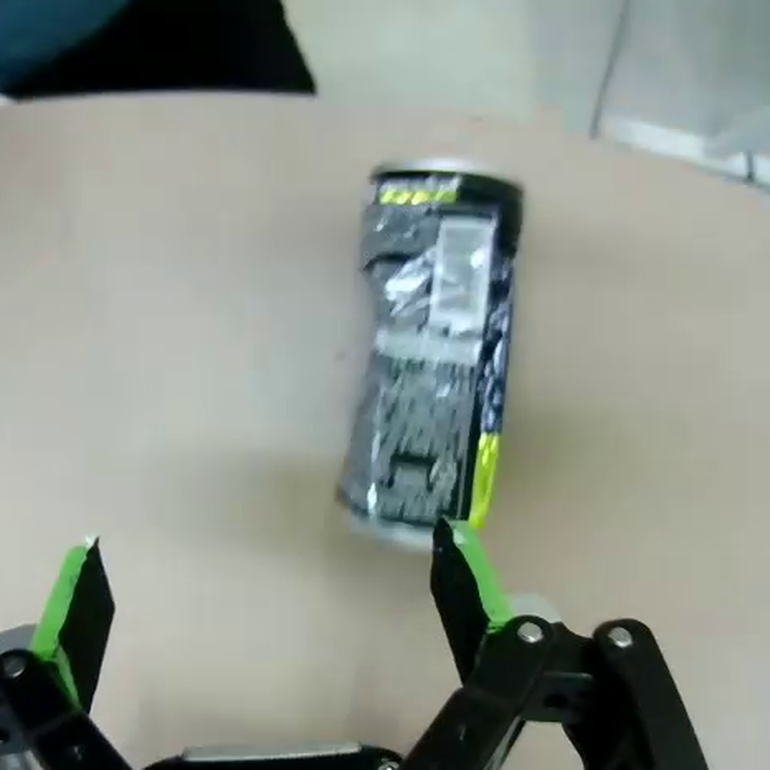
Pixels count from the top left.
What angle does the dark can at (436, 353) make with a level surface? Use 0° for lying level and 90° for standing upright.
1 deg
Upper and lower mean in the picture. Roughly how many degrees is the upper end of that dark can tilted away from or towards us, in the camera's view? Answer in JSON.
{"direction": "towards", "degrees": 1}
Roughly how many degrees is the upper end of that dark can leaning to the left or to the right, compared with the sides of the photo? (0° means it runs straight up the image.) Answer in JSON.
{"direction": "right", "degrees": 6}
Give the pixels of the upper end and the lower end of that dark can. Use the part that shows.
(449, 160) and (409, 544)
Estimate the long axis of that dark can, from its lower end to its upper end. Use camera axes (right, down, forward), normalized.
x=0.11, y=-0.99, z=-0.07
